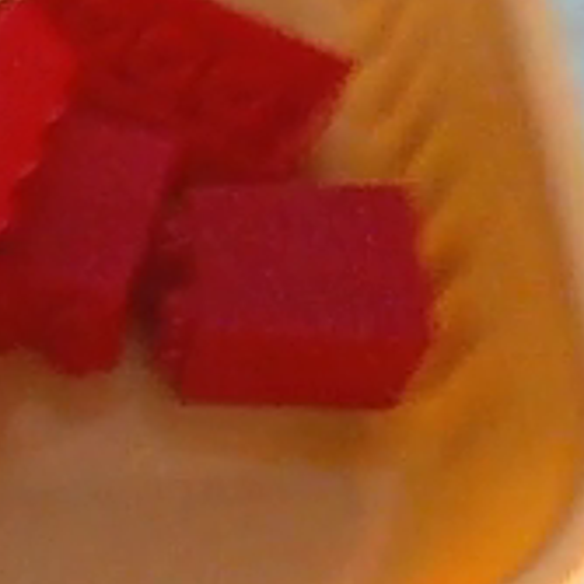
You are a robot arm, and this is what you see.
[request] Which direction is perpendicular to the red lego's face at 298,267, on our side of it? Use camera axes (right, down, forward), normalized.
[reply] x=0.16, y=-0.42, z=-0.89
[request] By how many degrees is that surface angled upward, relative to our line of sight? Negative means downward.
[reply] 26
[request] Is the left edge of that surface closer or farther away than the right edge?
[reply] closer
